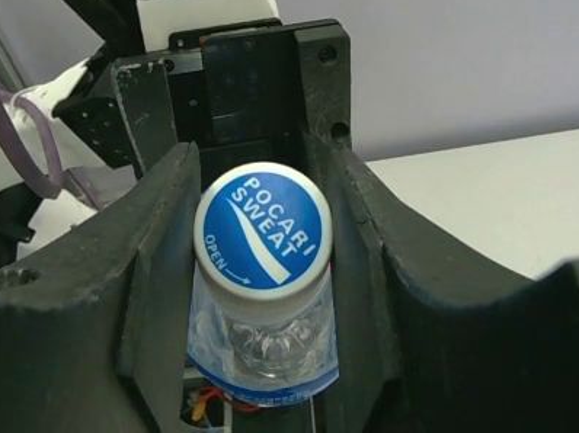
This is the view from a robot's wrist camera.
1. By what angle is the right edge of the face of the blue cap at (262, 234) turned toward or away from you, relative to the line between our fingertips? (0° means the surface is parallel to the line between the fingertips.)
Toward by 2 degrees
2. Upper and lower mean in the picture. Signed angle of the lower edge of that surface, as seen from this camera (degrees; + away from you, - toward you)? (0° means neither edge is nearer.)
-7
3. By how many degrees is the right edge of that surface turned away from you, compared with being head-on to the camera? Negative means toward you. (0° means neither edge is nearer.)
-2
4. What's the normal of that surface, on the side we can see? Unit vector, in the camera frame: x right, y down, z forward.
x=0.00, y=-0.15, z=-0.99
